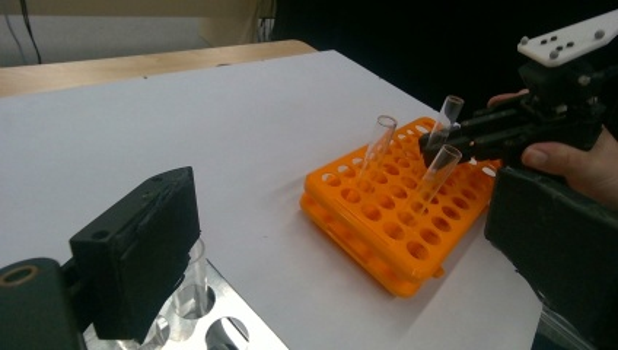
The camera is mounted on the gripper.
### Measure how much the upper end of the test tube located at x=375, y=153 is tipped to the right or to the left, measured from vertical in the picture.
22 degrees to the right

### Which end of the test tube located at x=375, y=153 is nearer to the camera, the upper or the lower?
the upper end

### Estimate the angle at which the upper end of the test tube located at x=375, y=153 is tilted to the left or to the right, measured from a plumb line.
3 degrees to the left

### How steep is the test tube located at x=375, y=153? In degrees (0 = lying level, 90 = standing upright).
77 degrees

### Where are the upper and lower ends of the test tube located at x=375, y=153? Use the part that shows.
x=390, y=116 and x=360, y=189

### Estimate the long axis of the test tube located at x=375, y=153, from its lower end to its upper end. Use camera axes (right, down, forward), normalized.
(0.11, -0.61, -0.78)

